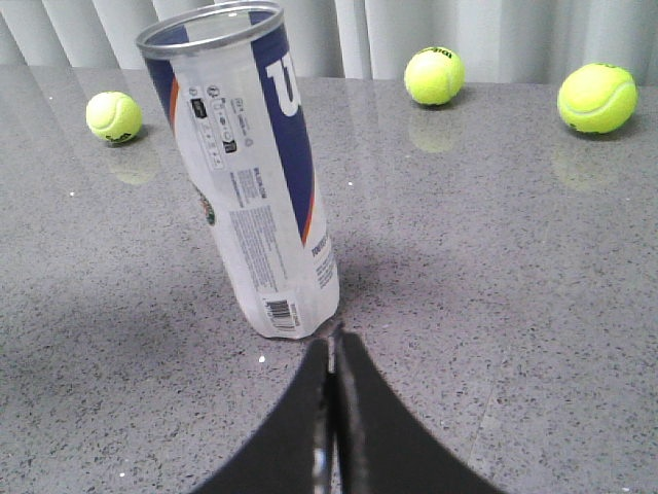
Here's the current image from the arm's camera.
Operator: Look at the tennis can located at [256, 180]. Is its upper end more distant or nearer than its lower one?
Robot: nearer
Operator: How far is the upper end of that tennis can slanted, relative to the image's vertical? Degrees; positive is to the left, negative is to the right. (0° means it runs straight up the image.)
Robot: 18
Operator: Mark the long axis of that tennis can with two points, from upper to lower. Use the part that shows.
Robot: [201, 7] and [305, 336]
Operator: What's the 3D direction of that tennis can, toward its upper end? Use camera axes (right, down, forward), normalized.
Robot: (-0.17, -0.74, -0.65)
